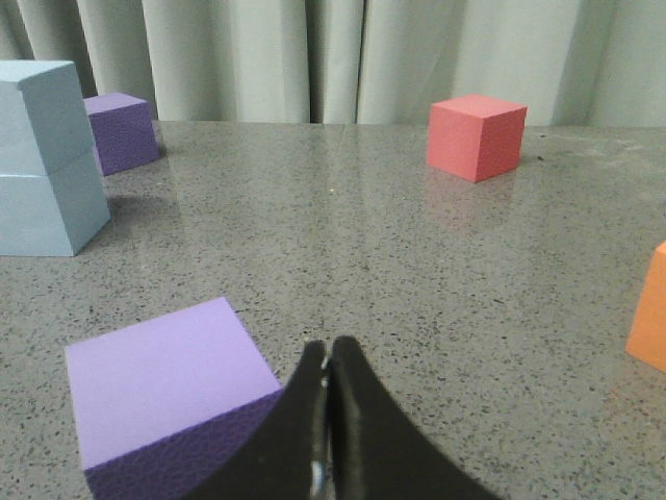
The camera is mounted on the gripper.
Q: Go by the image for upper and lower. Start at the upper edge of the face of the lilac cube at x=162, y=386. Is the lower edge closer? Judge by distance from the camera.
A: yes
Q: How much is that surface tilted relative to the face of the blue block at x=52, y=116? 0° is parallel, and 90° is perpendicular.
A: 89 degrees
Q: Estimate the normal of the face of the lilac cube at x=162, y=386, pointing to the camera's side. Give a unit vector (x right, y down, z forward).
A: (-0.01, -0.86, -0.51)
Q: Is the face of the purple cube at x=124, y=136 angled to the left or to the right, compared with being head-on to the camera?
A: right
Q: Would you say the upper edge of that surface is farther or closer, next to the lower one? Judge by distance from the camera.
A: closer
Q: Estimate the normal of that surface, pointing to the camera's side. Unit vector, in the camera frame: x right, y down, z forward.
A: (0.74, 0.31, -0.59)
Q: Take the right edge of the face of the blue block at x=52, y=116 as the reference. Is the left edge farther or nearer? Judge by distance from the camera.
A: nearer
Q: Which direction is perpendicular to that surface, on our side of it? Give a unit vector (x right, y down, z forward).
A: (0.99, 0.07, -0.09)
